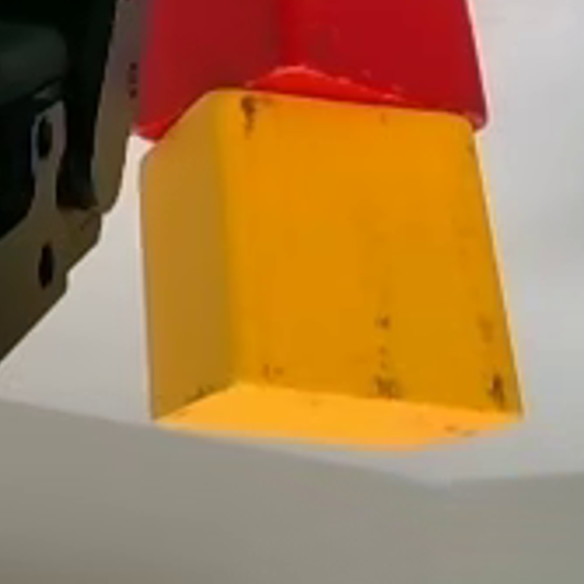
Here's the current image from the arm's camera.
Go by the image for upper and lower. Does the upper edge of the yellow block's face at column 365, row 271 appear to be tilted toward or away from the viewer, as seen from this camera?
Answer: Away from the viewer
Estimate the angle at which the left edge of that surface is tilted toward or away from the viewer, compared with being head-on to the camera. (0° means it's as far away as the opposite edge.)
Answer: Toward the viewer by 24°
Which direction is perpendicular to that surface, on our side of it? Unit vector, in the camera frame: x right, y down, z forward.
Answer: (0.36, -0.24, -0.90)
